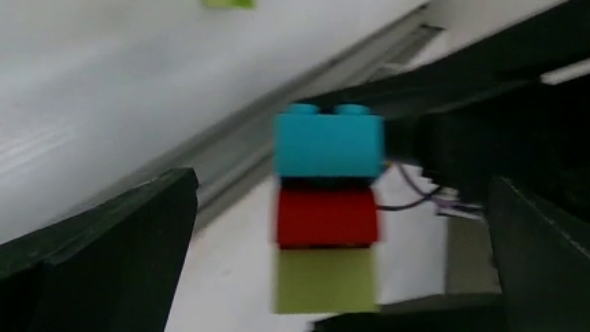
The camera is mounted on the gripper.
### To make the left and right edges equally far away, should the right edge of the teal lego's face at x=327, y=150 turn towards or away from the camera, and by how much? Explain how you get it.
Normal (right, down, forward): (-0.11, -0.07, -0.99)
Result: turn it away from the camera by 3 degrees

